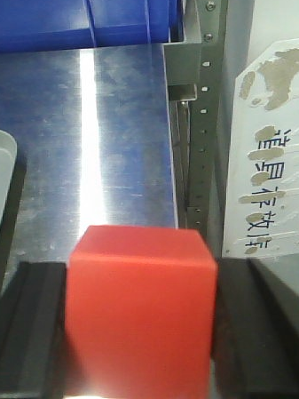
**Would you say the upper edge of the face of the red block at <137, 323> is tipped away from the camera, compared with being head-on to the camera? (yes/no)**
No.

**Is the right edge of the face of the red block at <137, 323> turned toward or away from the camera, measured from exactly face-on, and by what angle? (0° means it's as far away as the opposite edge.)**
Away from the camera by 1 degree.

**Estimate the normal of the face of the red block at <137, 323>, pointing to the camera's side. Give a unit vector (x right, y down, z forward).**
(0.05, 0.19, -0.98)

